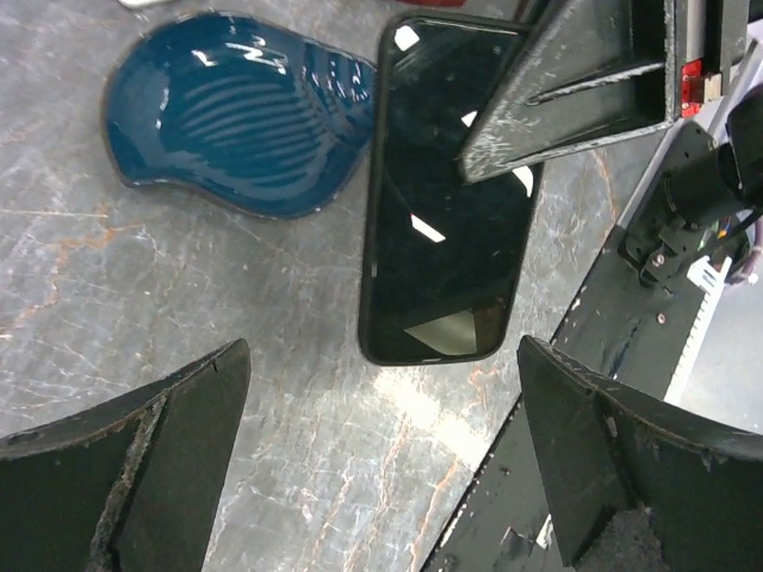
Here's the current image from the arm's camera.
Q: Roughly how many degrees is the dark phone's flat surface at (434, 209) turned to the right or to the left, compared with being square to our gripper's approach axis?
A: right by 16°
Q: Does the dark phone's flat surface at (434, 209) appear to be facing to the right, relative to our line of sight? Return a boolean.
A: true
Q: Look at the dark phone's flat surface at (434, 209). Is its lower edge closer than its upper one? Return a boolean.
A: false
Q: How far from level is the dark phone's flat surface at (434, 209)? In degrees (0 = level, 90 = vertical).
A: 38°
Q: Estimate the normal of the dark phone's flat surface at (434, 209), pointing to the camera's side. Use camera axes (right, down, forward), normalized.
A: [0.23, 0.40, -0.89]
